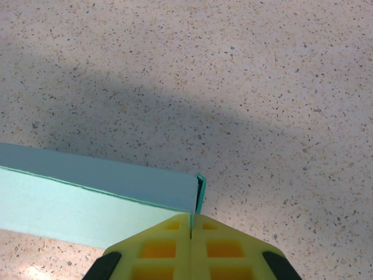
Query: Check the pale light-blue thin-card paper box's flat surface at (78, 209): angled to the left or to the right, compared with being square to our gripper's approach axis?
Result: Left.
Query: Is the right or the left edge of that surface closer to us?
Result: Right.
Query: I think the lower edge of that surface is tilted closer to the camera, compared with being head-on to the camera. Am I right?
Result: No.
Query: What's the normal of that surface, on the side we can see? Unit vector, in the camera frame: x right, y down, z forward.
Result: x=-0.18, y=0.33, z=-0.92
